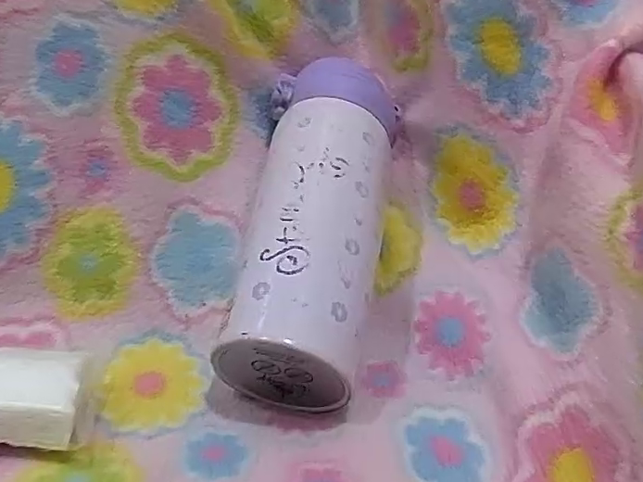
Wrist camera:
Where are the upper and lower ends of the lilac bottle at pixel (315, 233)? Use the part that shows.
(348, 59) and (273, 407)
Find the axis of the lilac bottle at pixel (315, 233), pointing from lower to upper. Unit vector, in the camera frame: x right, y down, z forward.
[0.19, -0.79, 0.59]
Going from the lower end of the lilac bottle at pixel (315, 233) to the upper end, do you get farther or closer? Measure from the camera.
farther
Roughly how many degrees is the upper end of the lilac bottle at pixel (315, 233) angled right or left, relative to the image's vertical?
12 degrees right
